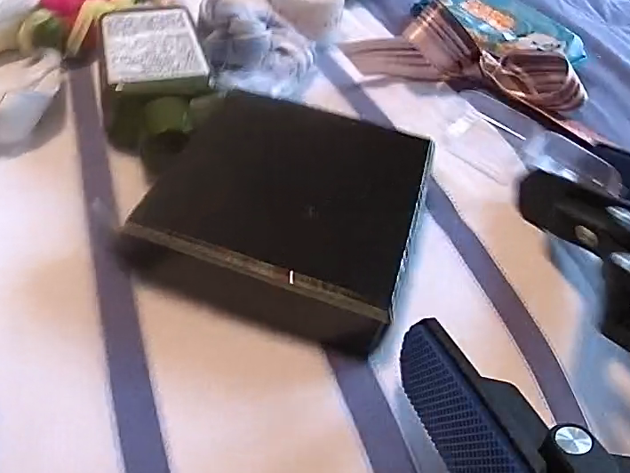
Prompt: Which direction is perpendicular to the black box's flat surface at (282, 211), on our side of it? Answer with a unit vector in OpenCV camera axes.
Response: x=0.13, y=-0.63, z=-0.76

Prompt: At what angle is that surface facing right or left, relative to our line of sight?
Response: right by 6 degrees

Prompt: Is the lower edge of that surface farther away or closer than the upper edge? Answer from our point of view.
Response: closer

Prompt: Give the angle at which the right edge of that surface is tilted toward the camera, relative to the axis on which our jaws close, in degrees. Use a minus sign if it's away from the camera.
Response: 4

